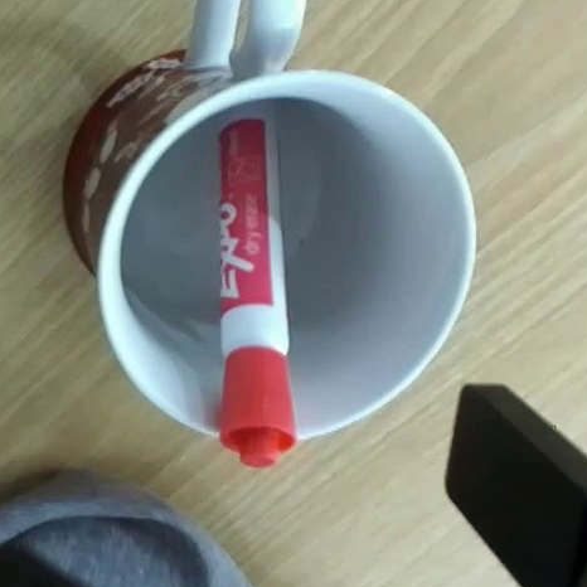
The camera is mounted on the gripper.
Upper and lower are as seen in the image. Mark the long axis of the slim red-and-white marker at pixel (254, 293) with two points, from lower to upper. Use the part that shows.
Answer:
(258, 466) and (251, 118)
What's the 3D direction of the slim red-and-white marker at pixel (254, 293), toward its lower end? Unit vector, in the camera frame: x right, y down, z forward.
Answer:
x=0.03, y=0.93, z=-0.36
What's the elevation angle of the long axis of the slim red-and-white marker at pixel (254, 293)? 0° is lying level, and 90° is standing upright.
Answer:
39°
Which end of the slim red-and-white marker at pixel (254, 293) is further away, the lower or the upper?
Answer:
upper
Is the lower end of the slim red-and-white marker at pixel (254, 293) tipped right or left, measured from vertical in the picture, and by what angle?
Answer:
right by 1°
